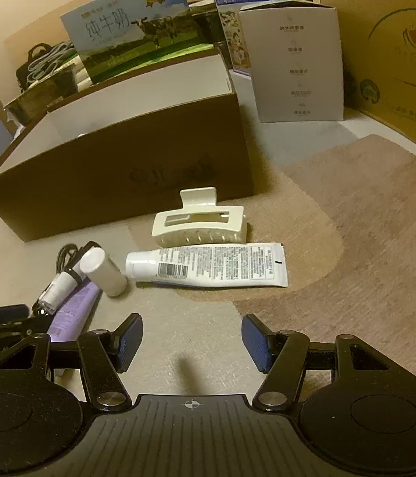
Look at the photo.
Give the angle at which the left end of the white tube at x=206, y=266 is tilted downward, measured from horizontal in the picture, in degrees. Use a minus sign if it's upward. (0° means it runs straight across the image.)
0
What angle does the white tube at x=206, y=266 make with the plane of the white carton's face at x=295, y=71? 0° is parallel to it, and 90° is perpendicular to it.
8 deg
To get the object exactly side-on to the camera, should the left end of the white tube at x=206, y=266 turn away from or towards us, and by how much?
turn it 2 deg towards us
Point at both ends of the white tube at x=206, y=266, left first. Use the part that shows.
x=125, y=266 and x=288, y=265
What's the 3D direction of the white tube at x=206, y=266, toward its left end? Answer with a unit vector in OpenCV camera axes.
[-1.00, 0.01, 0.03]
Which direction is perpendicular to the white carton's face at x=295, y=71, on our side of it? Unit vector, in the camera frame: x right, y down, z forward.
[-0.16, 0.77, -0.62]
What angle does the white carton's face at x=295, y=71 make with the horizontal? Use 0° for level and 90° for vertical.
89 deg
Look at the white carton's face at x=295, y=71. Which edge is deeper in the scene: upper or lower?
lower
